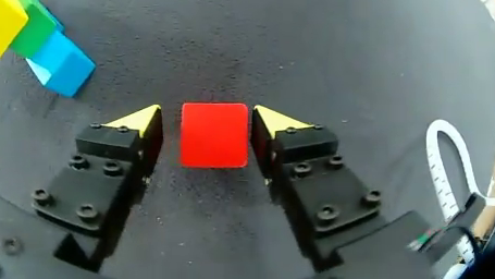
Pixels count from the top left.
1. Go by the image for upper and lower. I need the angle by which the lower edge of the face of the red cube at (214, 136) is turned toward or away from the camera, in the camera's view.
away by 1 degree
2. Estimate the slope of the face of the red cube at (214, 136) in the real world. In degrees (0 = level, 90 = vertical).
0 degrees
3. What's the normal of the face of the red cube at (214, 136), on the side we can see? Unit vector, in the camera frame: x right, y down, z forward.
(0.14, 0.02, -0.99)
